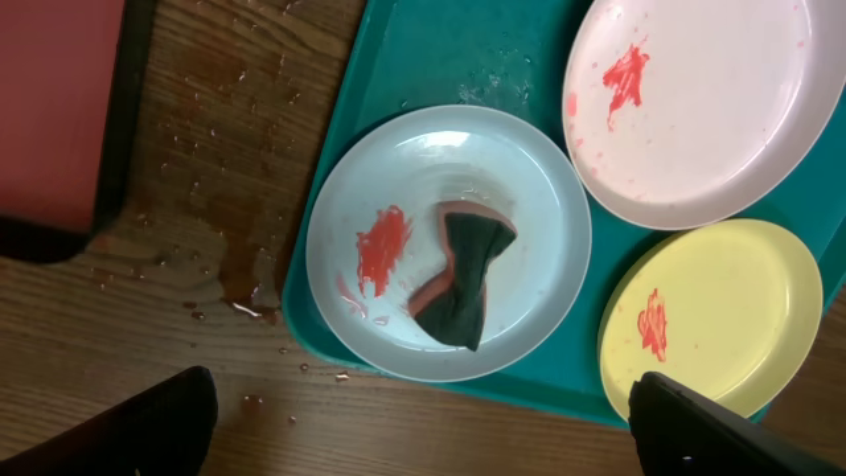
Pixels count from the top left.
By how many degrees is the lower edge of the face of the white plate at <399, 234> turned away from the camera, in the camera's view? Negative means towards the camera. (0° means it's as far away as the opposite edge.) 16
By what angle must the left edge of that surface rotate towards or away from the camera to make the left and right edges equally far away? Turn it 5° away from the camera
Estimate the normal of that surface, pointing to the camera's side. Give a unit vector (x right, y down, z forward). x=0.13, y=0.28, z=-0.95
